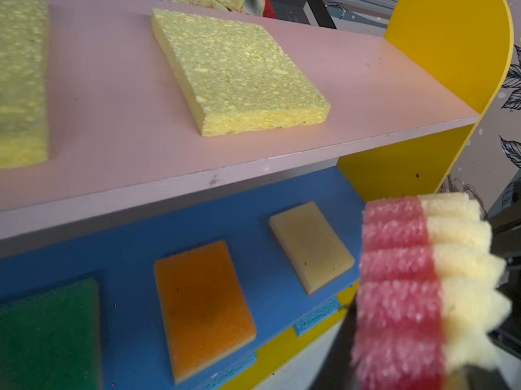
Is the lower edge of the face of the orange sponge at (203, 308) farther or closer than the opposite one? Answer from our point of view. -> Closer
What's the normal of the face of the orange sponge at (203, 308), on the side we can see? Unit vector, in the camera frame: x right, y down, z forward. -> (0.11, -0.66, -0.74)
